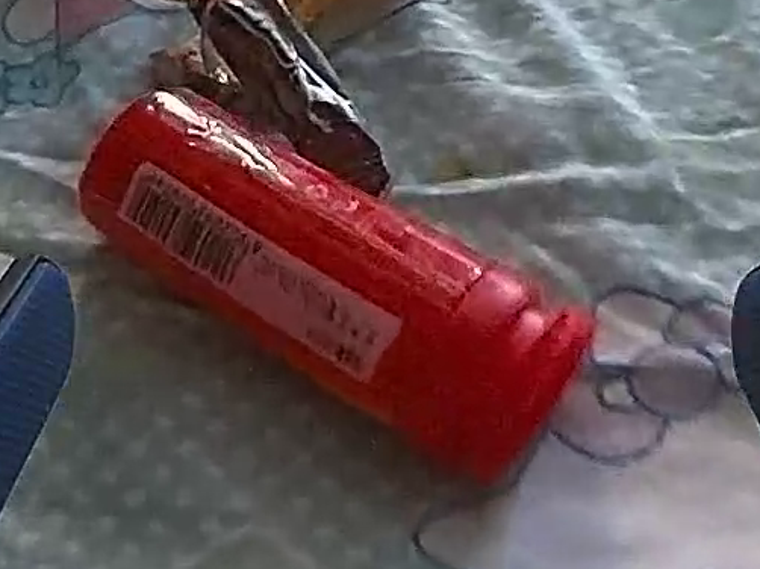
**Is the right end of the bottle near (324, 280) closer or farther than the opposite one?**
closer

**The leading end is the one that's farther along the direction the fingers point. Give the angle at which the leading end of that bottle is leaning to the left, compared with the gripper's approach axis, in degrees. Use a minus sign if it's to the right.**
59

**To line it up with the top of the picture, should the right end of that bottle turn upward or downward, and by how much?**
turn it 32 degrees up

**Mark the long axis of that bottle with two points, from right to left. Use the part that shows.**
(557, 416) and (100, 132)

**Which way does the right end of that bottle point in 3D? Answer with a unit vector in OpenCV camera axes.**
[0.82, 0.49, -0.31]

